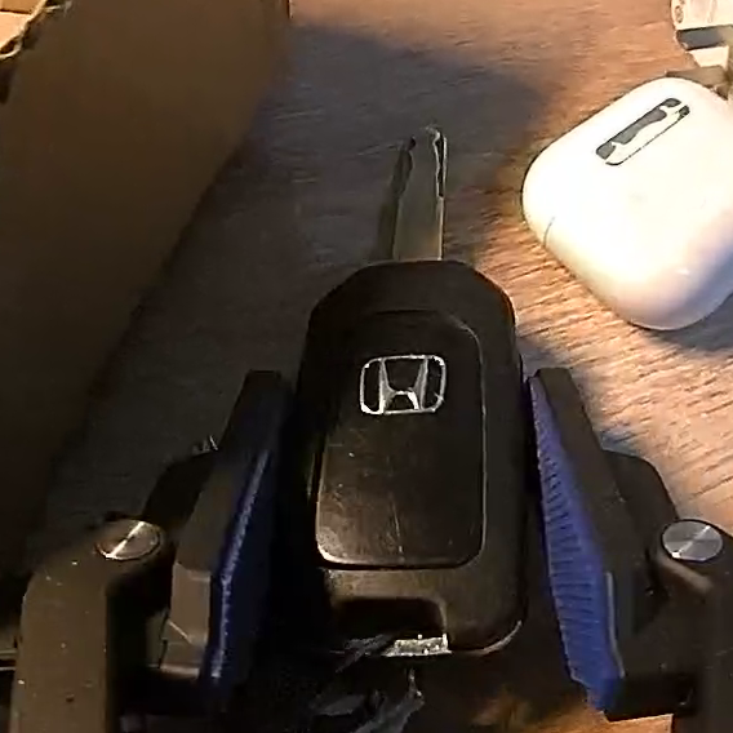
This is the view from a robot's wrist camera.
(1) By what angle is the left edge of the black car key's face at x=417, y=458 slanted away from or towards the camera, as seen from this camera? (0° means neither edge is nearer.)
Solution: 1 deg away
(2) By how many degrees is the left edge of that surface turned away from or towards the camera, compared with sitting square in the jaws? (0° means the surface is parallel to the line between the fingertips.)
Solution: 2 deg away
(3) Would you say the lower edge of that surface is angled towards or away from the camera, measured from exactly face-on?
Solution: towards
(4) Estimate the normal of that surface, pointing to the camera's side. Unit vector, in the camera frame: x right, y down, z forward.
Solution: x=-0.07, y=-0.50, z=-0.86
